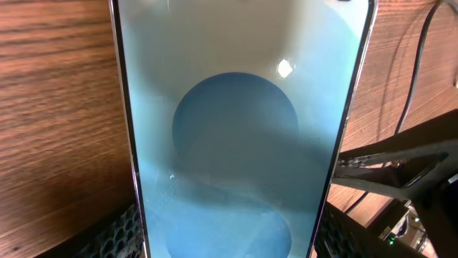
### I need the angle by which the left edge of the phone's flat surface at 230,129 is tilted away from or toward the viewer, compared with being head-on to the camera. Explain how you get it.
Normal (right, down, forward): x=0.05, y=0.39, z=-0.92
Result: toward the viewer by 4°

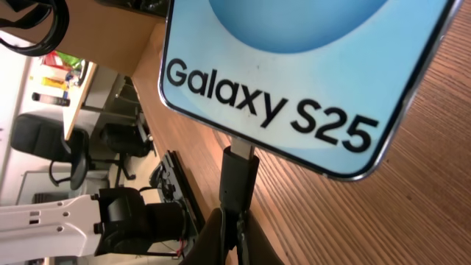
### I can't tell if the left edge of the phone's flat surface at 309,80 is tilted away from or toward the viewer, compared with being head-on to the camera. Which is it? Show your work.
Normal (right, down, forward): x=-0.45, y=0.17, z=-0.88
Result: away from the viewer

